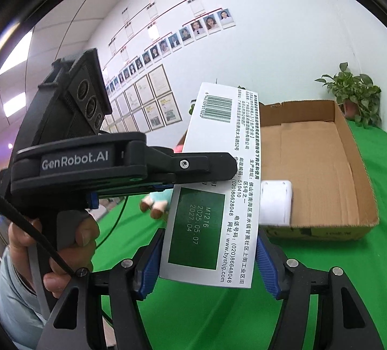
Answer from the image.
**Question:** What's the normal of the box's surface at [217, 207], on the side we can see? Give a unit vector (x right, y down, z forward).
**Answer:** x=0.01, y=-0.38, z=-0.92

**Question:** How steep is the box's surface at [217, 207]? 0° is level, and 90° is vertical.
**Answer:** 46 degrees

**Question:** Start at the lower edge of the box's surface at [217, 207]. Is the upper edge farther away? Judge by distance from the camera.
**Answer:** yes

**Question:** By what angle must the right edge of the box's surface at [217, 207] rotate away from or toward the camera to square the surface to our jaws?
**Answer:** turn it 5 degrees toward the camera

